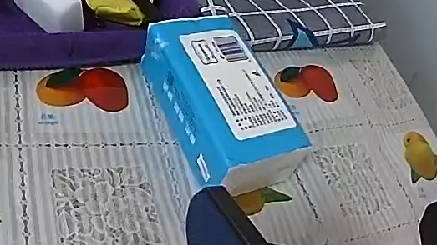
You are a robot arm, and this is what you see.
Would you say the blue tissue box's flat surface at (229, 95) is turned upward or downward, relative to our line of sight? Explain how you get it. Normal (right, down, forward): x=0.34, y=-0.60, z=-0.72
Result: upward
